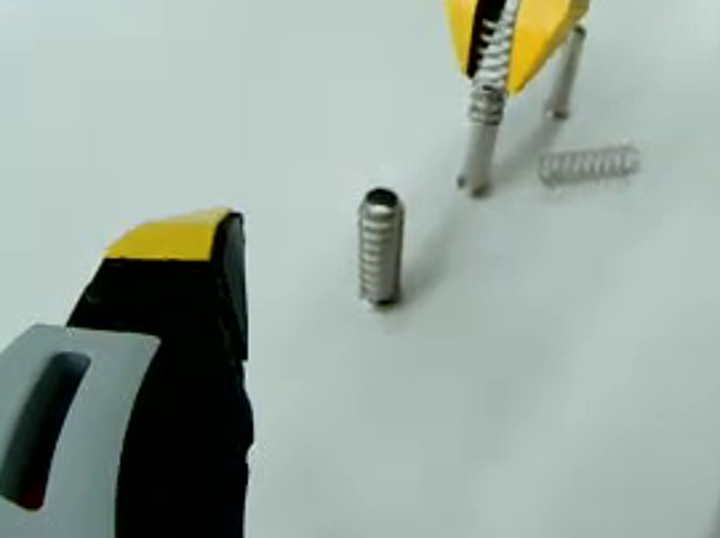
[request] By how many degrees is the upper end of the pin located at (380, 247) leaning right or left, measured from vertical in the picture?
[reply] Right by 2°.
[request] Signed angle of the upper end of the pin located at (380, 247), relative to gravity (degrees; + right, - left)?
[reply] 0
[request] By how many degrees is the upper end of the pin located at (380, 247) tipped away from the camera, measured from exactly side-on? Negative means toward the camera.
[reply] -51
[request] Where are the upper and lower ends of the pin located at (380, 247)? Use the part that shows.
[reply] (382, 188) and (379, 307)
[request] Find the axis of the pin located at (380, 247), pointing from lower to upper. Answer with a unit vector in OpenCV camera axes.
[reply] x=0.01, y=-0.61, z=-0.79
